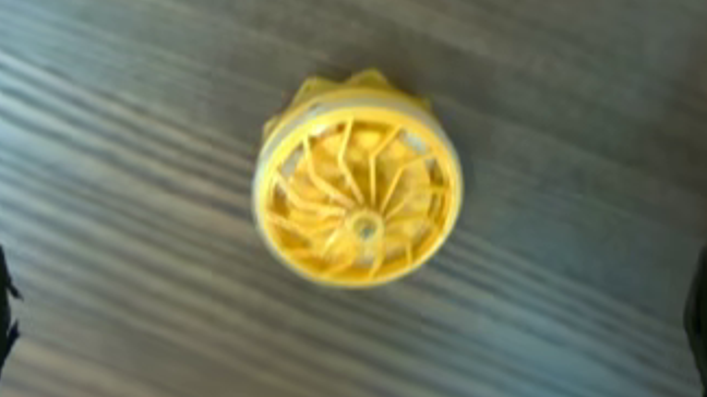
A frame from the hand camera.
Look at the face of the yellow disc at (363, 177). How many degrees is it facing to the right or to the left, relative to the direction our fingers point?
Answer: to the right by 5 degrees
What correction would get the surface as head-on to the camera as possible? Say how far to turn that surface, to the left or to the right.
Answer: turn it to the left by 6 degrees
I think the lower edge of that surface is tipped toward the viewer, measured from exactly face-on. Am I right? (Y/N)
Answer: N
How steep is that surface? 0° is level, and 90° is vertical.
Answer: 0 degrees
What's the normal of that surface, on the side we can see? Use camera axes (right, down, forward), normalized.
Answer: [0.08, 0.50, -0.86]
